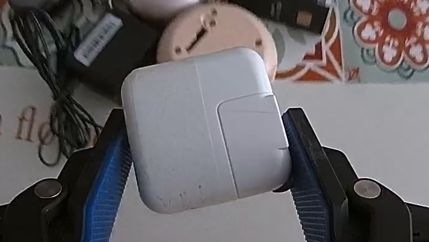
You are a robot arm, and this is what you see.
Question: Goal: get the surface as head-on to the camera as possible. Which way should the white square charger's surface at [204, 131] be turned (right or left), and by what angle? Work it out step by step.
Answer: Normal (right, down, forward): [0.02, -0.17, -0.98]
Result: 0 deg

